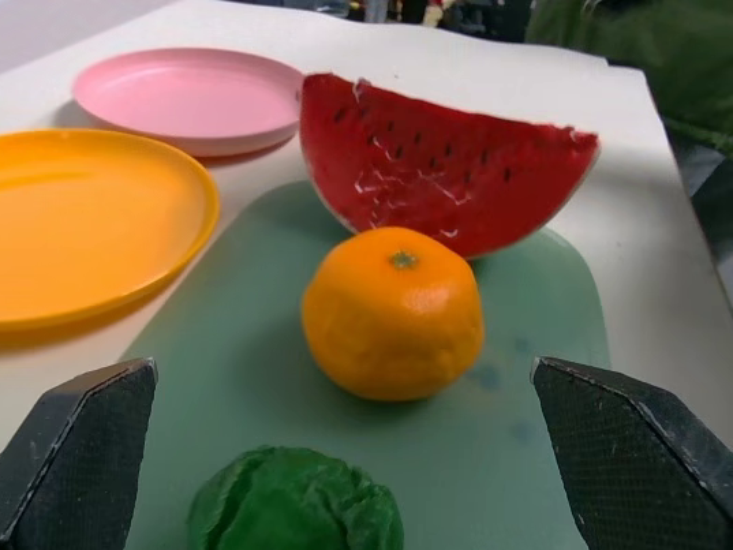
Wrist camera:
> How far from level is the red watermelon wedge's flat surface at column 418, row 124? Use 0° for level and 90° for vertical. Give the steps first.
Normal (right, down, forward): (-0.26, 0.17, -0.95)
Up: (0.15, -0.80, -0.58)
Result: 68 degrees
